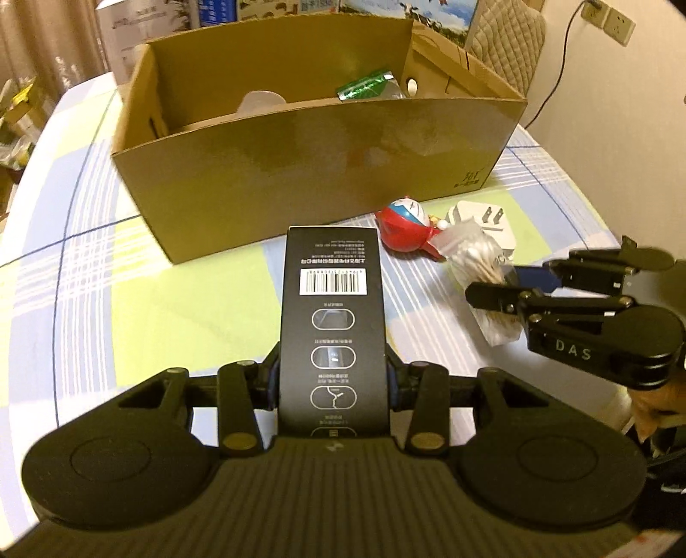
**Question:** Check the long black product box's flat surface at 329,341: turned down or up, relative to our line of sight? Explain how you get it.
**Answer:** Normal (right, down, forward): [0.05, -0.44, -0.90]
Result: Up.

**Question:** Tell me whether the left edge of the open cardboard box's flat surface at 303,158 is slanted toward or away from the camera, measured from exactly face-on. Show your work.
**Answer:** Normal (right, down, forward): [0.36, 0.85, -0.39]
Result: Toward.

